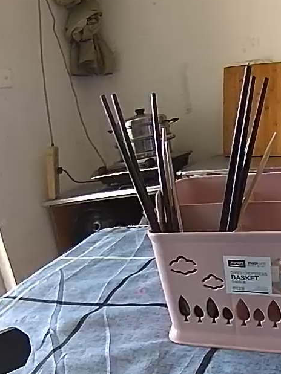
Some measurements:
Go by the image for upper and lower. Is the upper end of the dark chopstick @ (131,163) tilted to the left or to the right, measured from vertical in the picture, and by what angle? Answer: 20 degrees left
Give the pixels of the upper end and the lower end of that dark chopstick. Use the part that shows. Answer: (106,93) and (157,233)
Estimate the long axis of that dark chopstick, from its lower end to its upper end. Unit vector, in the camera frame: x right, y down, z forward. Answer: [-0.36, -0.93, -0.04]
